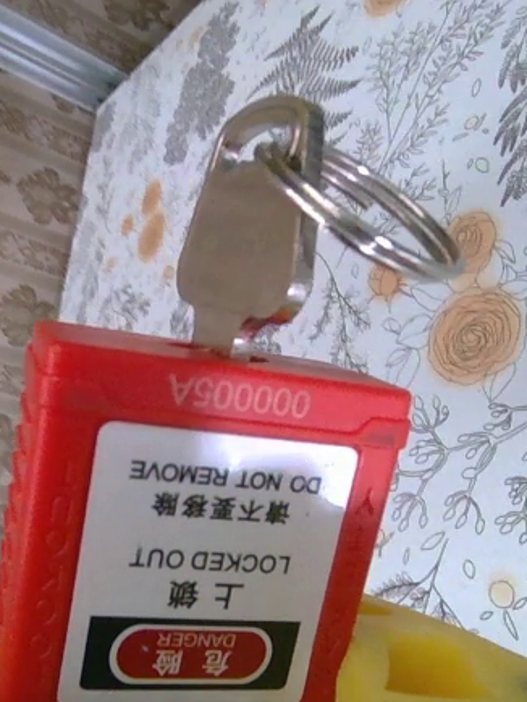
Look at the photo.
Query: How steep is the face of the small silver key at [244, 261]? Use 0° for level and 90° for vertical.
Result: 5 deg
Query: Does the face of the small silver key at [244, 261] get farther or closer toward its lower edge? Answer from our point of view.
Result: closer
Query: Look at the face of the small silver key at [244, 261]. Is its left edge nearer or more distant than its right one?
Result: more distant
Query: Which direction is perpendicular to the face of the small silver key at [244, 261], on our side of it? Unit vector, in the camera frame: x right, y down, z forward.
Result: x=-0.68, y=-0.31, z=-0.66
